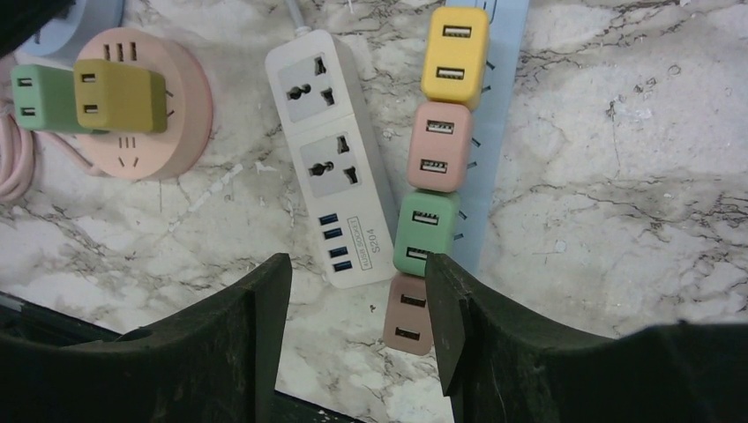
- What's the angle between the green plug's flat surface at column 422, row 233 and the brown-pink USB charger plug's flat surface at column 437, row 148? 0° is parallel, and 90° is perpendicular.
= 1 degree
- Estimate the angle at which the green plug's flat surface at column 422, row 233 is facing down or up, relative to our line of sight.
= down by 11 degrees
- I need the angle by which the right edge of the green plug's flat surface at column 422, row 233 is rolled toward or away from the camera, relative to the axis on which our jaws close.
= toward the camera by 16 degrees
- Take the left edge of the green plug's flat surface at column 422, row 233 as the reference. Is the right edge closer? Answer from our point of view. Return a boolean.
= true
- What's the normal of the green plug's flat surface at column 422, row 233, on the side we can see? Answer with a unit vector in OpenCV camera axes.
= [-0.27, 0.12, -0.96]
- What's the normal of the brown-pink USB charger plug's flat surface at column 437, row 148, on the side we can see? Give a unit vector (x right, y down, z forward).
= [-0.28, 0.12, -0.95]
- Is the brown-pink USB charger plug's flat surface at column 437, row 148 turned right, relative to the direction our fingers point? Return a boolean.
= false
